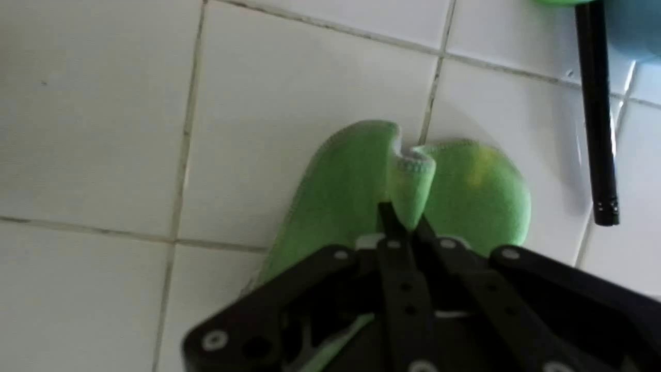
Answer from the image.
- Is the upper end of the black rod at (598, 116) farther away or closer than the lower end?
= closer
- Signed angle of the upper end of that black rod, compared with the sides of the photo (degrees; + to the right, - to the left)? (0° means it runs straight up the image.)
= -5
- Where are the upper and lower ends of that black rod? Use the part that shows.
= (588, 2) and (607, 225)
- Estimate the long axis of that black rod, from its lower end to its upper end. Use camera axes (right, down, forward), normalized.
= x=-0.25, y=-0.94, z=-0.23
